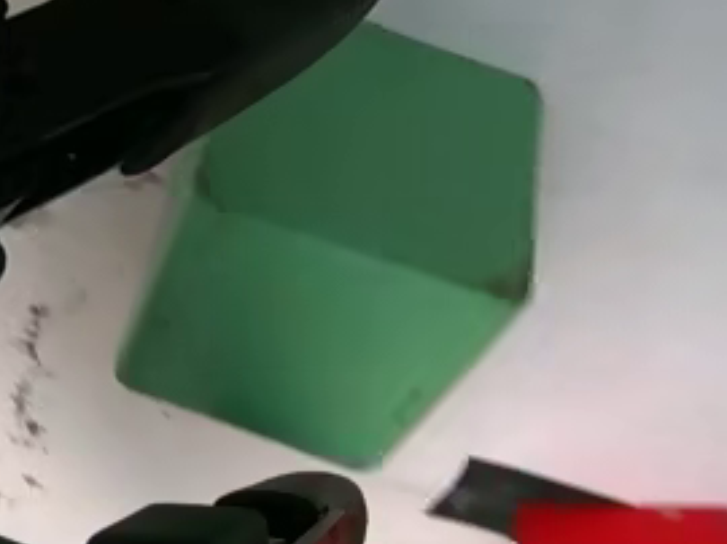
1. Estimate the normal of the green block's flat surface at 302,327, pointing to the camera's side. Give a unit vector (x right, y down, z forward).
(-0.09, 0.73, -0.68)
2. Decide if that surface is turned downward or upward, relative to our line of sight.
Down.
